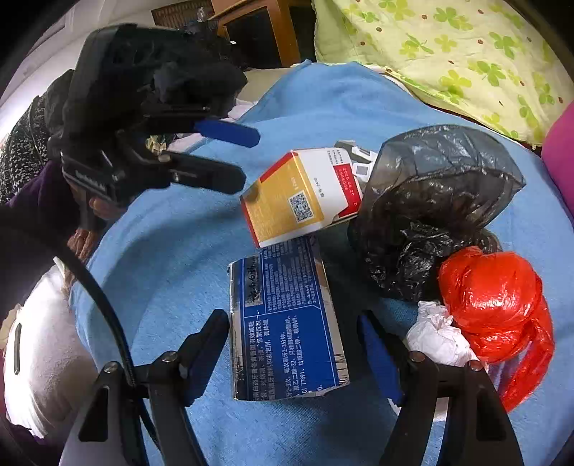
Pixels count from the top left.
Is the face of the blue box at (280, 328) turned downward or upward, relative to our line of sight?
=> upward
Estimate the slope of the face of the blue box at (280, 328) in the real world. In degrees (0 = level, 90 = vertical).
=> 4°
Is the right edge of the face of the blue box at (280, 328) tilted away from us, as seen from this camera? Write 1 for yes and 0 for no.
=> 0
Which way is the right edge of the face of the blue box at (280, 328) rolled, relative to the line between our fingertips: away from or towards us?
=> towards us
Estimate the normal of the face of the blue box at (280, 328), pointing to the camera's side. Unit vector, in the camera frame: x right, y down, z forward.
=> x=-0.27, y=-0.63, z=-0.73
